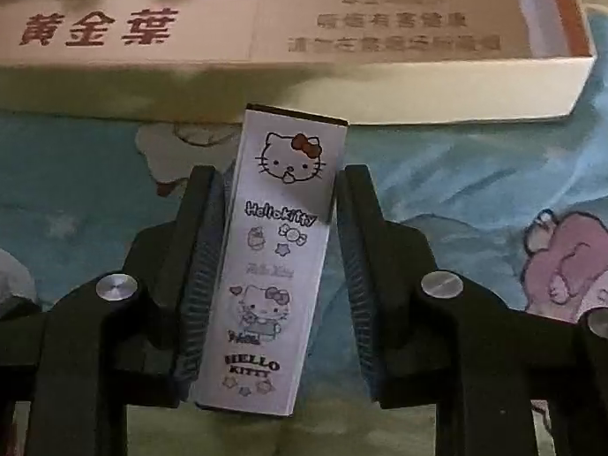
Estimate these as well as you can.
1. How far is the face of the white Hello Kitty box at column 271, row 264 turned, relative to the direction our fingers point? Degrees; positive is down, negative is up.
-36
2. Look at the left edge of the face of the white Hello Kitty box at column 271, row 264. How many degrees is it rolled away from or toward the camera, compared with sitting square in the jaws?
3 degrees toward the camera.
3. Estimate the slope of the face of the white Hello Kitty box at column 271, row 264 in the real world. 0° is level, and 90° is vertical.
23 degrees.
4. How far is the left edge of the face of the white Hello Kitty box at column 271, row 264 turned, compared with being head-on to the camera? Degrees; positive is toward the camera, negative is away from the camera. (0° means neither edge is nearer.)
2
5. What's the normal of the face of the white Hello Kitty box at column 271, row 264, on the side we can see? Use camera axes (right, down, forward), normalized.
[0.09, -0.03, -1.00]
